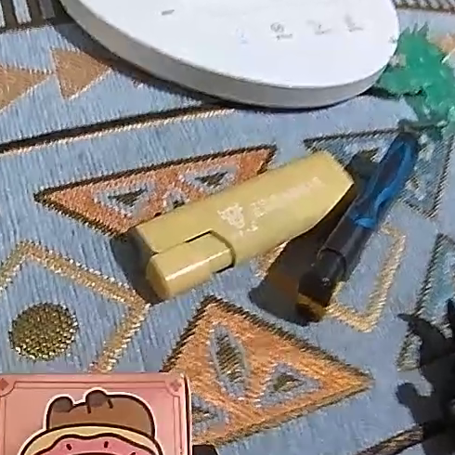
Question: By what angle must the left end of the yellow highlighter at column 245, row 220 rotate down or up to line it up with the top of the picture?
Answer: Turn it up by 26 degrees

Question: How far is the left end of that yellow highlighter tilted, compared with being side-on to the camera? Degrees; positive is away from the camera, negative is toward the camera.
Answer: -33

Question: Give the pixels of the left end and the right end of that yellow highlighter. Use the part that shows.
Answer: column 140, row 270 and column 349, row 169

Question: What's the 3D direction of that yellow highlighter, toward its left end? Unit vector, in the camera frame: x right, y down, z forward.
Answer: [-0.78, 0.38, -0.49]

